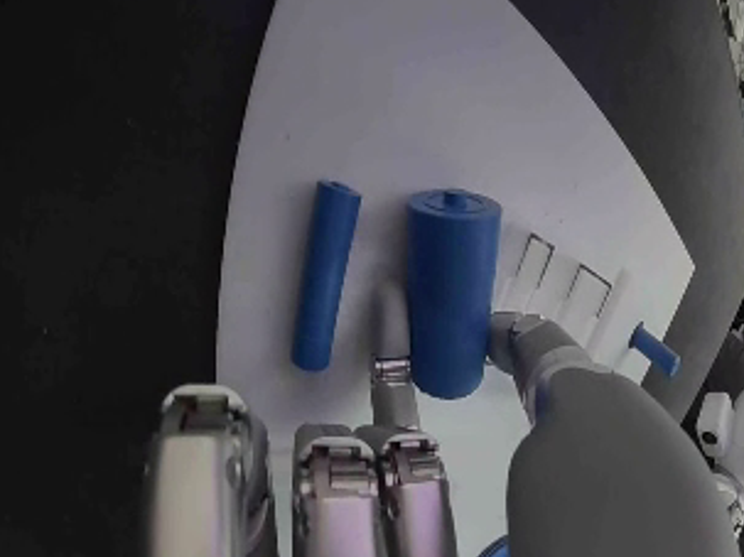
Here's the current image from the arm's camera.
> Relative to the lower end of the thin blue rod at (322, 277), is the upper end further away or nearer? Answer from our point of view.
Nearer
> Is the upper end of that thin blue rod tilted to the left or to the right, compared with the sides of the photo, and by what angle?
To the right by 10 deg
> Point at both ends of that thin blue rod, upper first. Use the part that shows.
(341, 184) and (308, 371)
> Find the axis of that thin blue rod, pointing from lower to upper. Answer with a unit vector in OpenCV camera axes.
[0.26, -0.93, -0.28]
